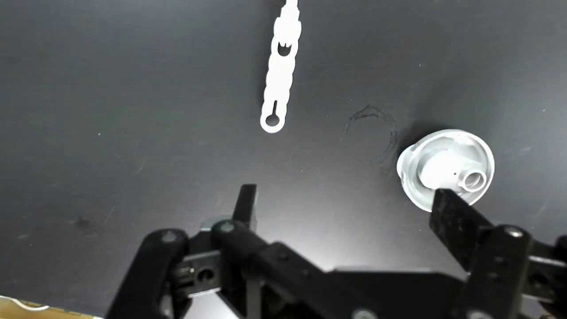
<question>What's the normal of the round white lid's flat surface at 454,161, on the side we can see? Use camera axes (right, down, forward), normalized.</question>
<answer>x=-0.04, y=0.23, z=-0.97</answer>
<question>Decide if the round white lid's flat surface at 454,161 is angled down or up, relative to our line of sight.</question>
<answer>Down</answer>
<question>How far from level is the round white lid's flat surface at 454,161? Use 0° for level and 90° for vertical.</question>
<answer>11°</answer>
